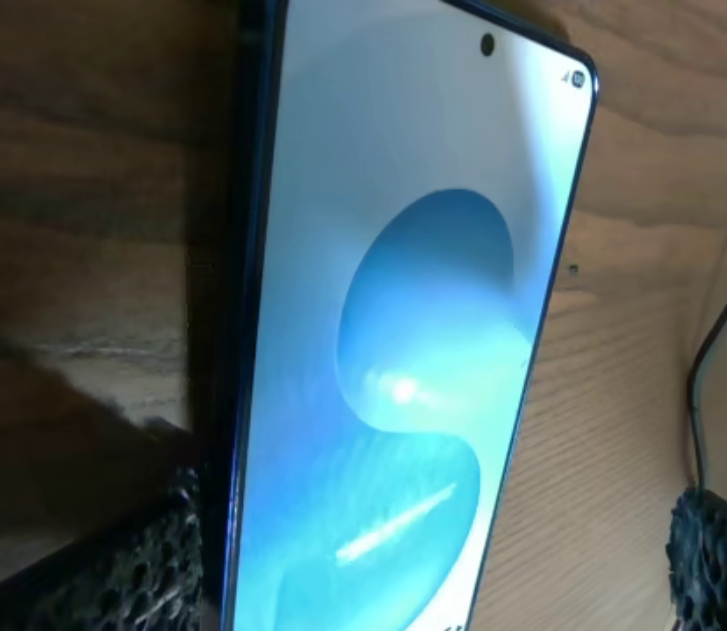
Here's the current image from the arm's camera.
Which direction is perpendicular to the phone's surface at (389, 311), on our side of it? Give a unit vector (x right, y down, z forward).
x=0.57, y=0.30, z=-0.76
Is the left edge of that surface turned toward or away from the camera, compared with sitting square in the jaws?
toward the camera
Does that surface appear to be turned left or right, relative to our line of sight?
right
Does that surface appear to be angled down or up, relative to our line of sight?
down
